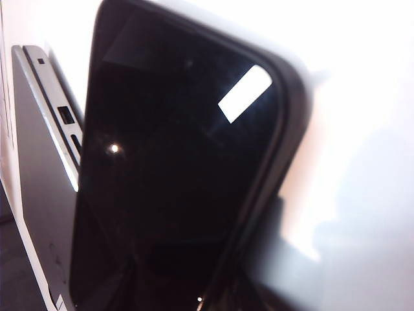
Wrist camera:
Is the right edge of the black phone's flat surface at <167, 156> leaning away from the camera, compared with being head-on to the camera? No.
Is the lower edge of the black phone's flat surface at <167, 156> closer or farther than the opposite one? Farther.
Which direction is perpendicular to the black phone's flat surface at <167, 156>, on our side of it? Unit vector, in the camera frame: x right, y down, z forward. [-0.69, 0.17, -0.70]
